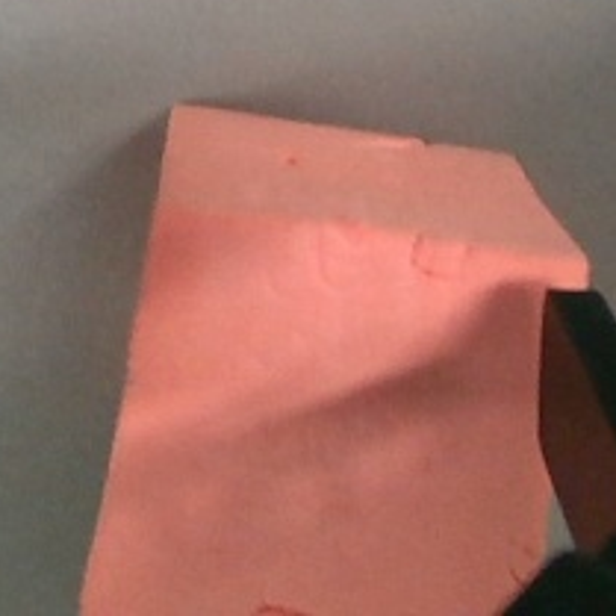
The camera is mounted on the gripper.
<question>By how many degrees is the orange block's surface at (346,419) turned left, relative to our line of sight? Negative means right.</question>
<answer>-5</answer>
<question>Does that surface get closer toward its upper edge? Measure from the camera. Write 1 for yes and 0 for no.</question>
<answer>1</answer>
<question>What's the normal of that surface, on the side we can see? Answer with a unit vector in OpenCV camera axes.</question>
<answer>x=0.04, y=0.34, z=-0.94</answer>
